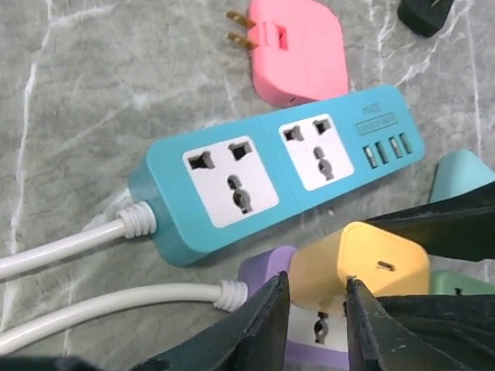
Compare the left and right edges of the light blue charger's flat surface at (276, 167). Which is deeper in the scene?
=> The right edge
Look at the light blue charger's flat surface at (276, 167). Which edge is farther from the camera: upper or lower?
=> The upper edge
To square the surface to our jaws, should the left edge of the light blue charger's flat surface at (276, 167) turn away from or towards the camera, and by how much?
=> Turn it 35° away from the camera
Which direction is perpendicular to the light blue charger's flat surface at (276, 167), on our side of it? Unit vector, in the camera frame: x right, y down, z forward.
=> (0.41, -0.30, -0.86)
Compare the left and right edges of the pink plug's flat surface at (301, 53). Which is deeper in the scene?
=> The right edge
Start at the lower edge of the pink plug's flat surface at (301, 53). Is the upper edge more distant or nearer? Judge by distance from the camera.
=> More distant
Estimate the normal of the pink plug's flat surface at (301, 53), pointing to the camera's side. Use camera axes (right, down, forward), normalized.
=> (0.40, -0.30, -0.87)
